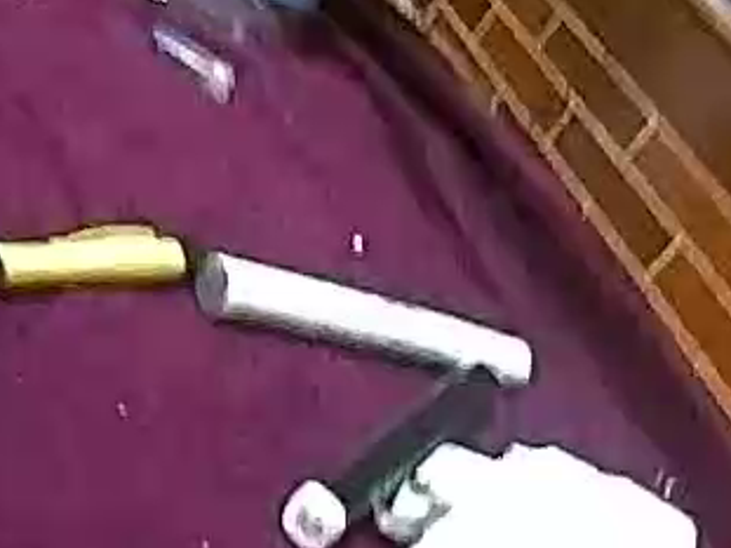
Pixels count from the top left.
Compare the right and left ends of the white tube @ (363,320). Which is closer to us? The left end
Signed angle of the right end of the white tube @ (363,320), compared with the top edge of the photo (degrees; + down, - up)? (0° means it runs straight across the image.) 13
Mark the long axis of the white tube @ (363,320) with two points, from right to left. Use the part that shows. (532,363) and (193,281)
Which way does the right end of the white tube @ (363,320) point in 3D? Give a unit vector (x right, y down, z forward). x=0.66, y=0.17, z=0.74
